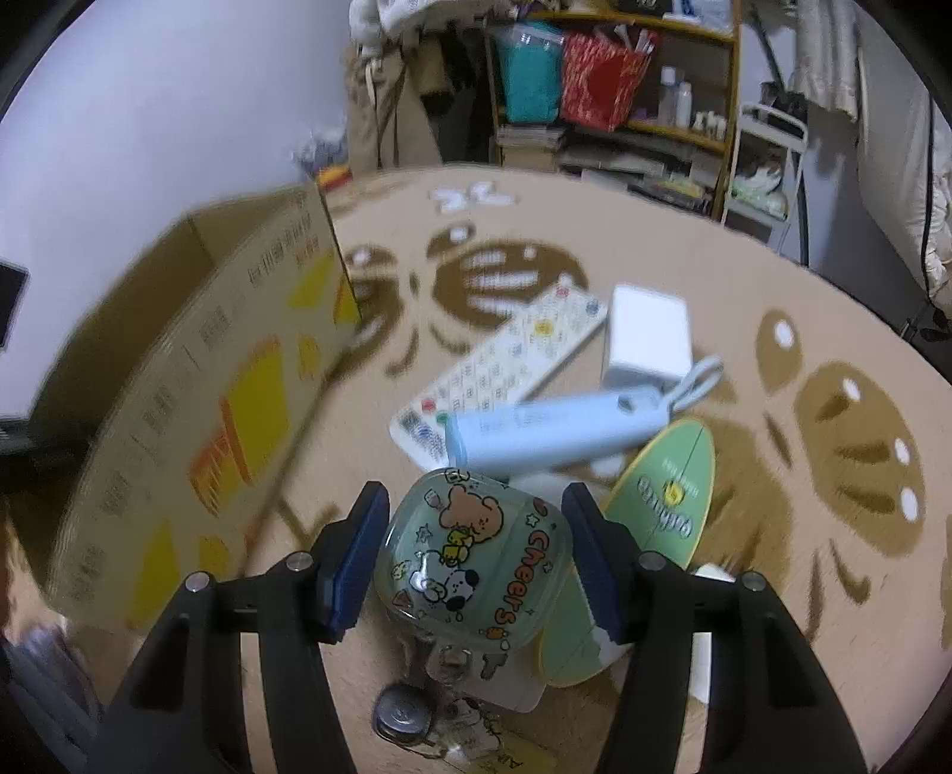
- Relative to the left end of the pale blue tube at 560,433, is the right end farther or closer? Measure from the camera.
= farther
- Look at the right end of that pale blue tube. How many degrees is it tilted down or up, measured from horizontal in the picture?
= up by 11 degrees
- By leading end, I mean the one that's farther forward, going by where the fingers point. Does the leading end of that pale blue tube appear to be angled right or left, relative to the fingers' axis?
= right
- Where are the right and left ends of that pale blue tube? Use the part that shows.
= 672,409 and 447,454
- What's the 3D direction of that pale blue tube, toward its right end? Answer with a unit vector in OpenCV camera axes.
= x=0.96, y=-0.13, z=0.26
